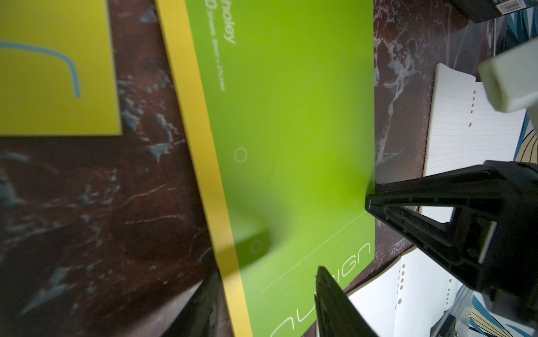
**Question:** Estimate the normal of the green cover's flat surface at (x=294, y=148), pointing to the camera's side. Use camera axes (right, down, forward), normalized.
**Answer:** (0.55, 0.13, -0.82)

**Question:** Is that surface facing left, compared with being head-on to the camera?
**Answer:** No

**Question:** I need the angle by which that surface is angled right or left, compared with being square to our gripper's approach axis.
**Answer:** 34 degrees right

